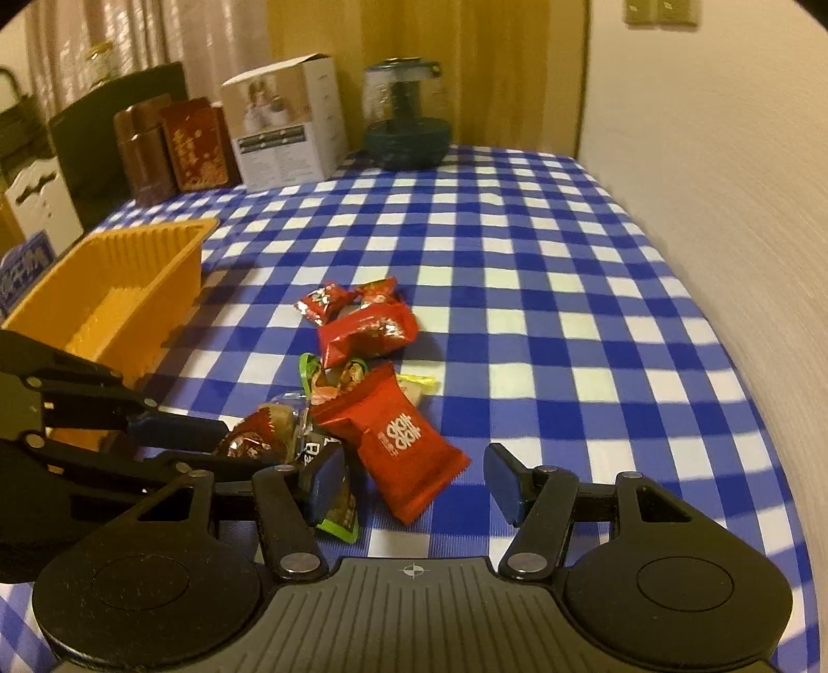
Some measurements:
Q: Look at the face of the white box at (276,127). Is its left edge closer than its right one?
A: no
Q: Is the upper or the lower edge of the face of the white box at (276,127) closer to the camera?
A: upper
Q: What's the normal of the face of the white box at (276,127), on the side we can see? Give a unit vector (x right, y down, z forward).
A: (-0.11, 0.68, -0.73)
